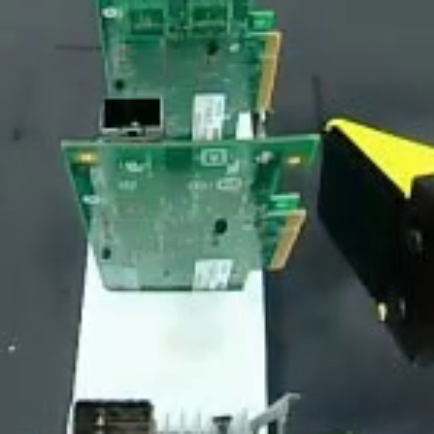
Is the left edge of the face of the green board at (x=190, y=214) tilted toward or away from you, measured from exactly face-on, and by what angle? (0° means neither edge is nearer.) 3° toward me
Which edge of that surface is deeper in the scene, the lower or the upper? The lower edge
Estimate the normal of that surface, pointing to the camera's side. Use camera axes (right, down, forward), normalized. [0.05, 0.91, -0.42]
